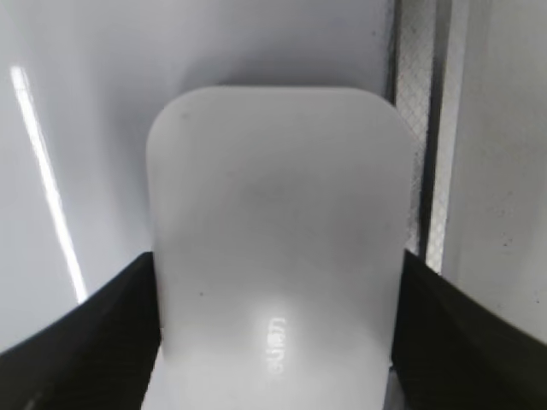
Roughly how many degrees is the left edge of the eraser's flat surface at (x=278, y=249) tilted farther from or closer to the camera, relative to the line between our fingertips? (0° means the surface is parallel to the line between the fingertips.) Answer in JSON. {"direction": "farther", "degrees": 2}
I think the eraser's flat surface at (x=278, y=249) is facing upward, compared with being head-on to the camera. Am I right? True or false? false
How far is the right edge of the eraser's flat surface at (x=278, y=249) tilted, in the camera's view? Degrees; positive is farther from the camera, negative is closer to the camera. 0
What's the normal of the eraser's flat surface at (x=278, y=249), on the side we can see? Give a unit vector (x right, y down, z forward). x=-0.01, y=0.29, z=-0.96
